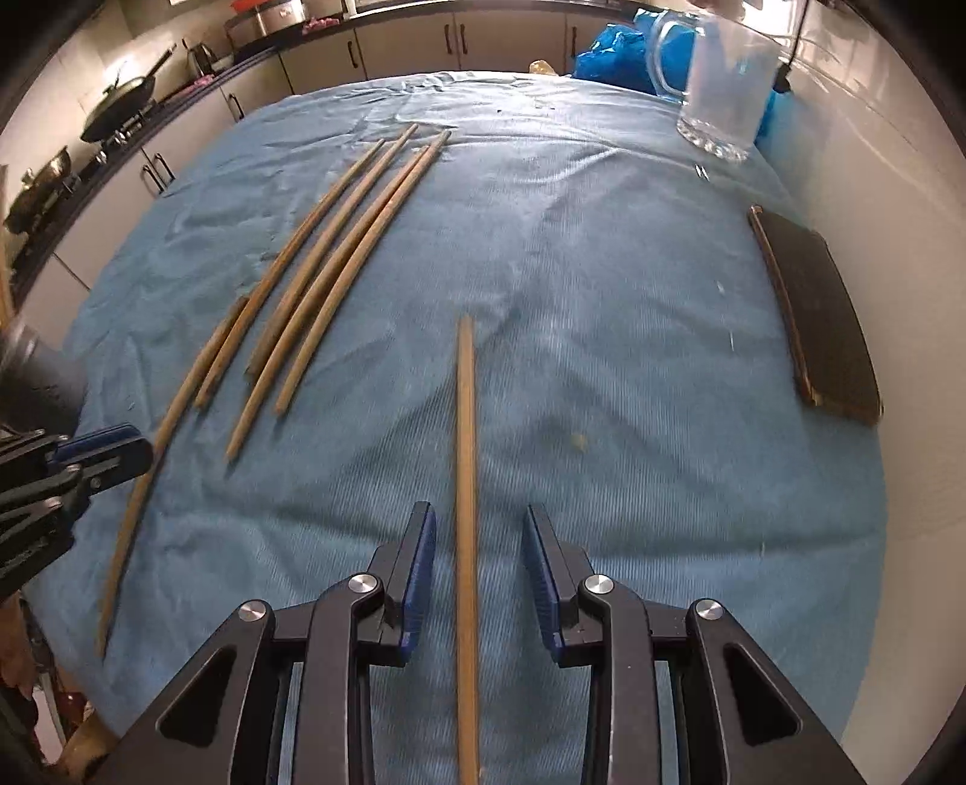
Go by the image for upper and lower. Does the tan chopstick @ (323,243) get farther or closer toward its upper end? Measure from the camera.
Farther
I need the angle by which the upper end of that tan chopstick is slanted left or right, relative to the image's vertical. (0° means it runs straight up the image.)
33 degrees right
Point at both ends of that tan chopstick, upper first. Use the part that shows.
(416,124) and (250,376)
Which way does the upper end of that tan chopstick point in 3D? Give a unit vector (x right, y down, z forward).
(0.21, -0.88, 0.42)
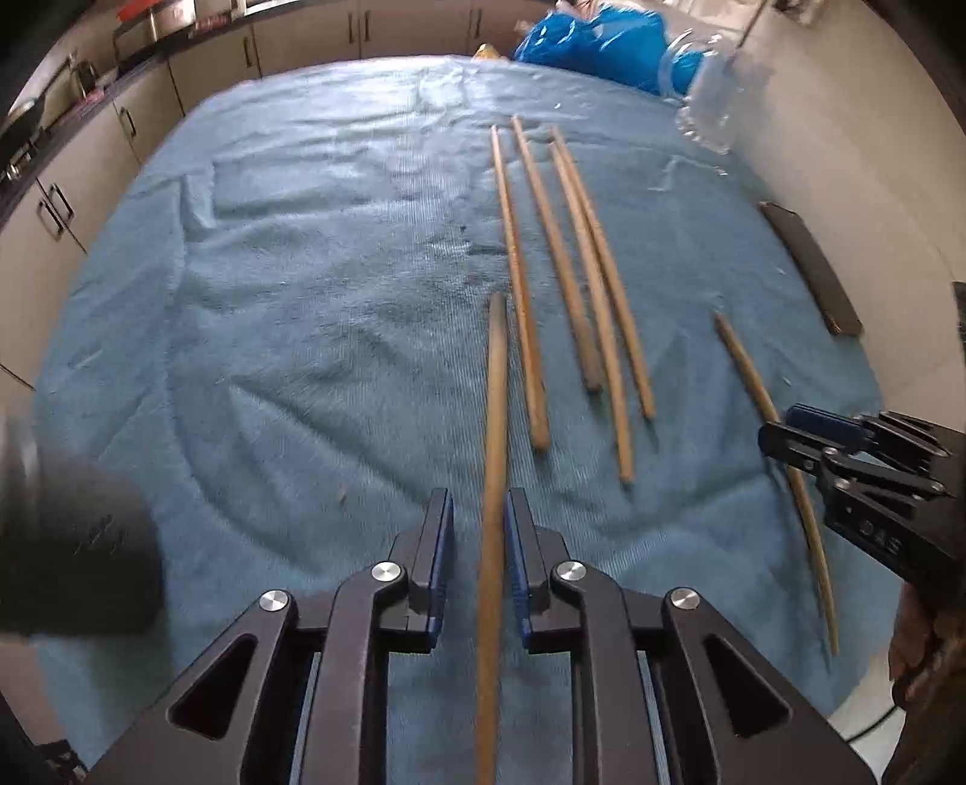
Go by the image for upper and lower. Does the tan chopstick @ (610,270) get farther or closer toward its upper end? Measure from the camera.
Farther
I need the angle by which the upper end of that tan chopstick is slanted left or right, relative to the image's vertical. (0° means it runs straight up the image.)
18 degrees left
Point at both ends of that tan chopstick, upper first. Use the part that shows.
(553,127) and (649,419)
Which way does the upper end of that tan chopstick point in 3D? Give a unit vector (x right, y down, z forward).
(-0.05, -0.92, 0.39)
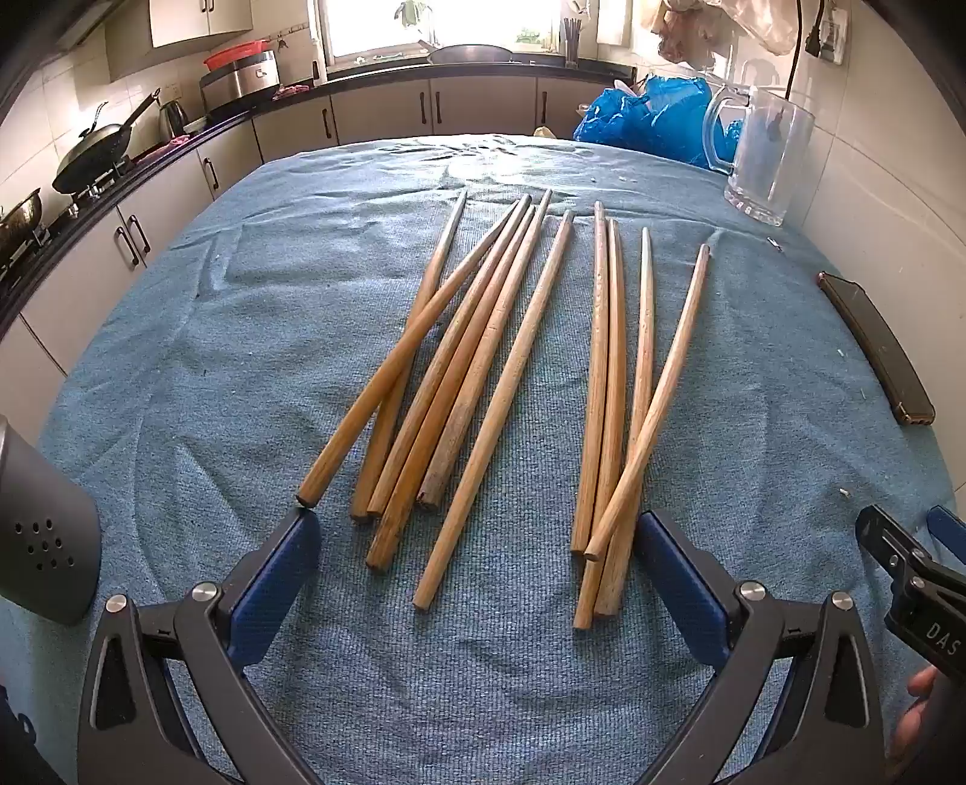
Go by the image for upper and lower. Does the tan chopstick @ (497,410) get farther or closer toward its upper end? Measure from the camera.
Farther
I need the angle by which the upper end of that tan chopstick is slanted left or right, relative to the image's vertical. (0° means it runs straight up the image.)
21 degrees right
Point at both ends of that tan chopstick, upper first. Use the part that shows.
(572,211) and (419,608)
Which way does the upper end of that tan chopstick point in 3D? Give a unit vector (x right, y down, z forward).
(0.32, -0.76, 0.57)
